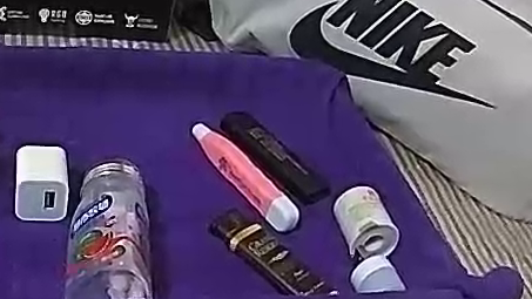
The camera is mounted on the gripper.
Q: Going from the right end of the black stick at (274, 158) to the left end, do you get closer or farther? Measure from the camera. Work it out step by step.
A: Ends: left (227, 112); right (320, 204)
Axis, right to left (right, down, forward): x=-0.63, y=-0.61, z=0.49
Result: farther
